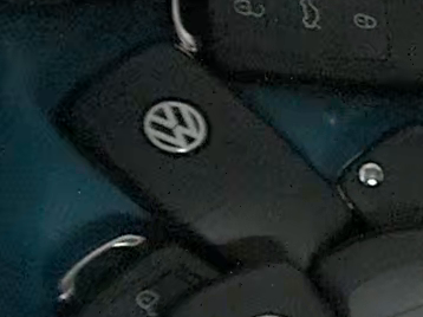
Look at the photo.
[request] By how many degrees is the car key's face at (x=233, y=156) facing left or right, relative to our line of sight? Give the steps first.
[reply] Normal (right, down, forward): (0.20, -0.23, -0.95)
Result: 13 degrees right
